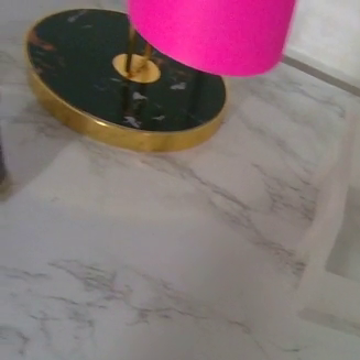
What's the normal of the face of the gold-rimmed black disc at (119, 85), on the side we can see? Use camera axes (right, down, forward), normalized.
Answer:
(0.18, -0.65, -0.74)
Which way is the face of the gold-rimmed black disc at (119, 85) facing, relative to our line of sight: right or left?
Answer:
Right.
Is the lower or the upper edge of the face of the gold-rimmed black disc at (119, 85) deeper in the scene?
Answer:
The upper edge.
